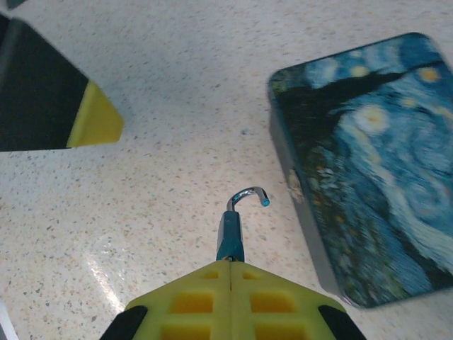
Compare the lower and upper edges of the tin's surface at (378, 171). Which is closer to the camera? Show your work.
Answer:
Normal (right, down, forward): [-0.13, -0.32, -0.94]
Result: lower
